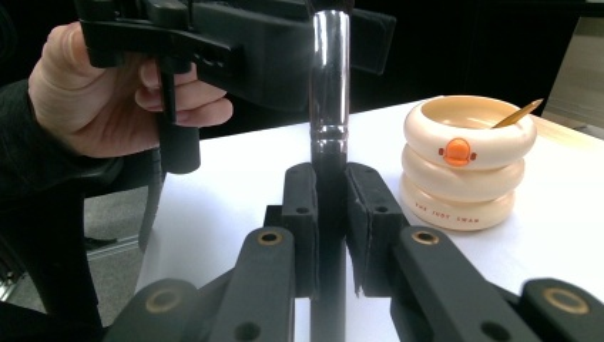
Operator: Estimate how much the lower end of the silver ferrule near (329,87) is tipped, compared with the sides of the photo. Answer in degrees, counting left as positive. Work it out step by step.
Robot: Ends: lower (326,156); upper (332,10)
Result: 2
